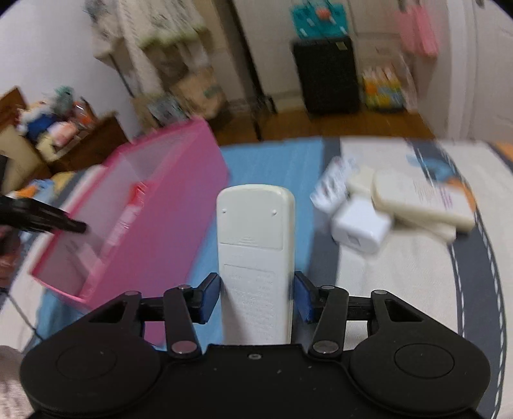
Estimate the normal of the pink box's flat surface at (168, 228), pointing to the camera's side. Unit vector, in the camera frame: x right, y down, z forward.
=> [0.93, -0.08, -0.35]
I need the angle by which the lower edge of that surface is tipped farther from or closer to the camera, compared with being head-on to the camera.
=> Closer by 4 degrees
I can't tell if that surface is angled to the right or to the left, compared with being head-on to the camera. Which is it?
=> Right
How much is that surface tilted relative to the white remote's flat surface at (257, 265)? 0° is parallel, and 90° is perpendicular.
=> 89 degrees
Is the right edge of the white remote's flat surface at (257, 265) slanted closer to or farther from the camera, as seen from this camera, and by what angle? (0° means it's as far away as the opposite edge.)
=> Closer by 20 degrees
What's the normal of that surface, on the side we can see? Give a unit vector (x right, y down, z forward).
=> [-0.34, -0.04, -0.94]
